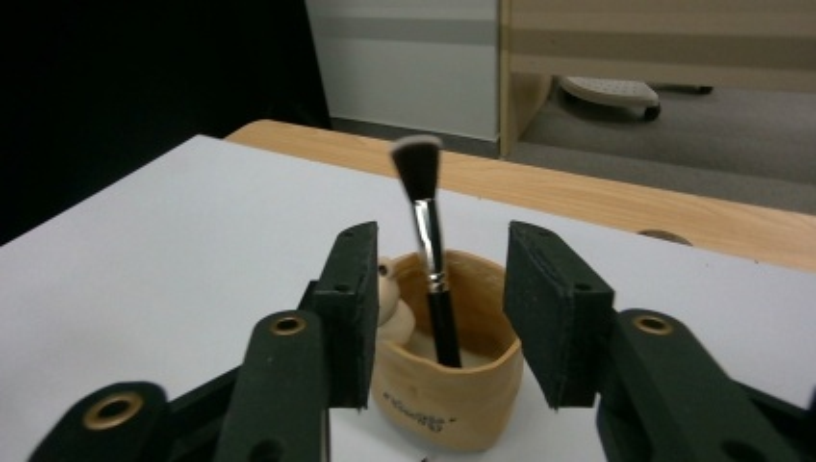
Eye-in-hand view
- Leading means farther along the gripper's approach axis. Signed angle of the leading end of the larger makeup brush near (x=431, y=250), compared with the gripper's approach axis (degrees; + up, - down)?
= 70
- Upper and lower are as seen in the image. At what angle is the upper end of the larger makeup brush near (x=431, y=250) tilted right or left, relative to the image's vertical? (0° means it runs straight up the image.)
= left by 10 degrees
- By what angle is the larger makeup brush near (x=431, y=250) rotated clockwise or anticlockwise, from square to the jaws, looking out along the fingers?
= anticlockwise by 10 degrees
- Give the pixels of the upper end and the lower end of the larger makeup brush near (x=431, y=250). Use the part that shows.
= (x=412, y=136) and (x=451, y=367)
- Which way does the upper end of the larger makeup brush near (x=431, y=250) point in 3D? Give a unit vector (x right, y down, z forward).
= [-0.17, -0.99, 0.03]
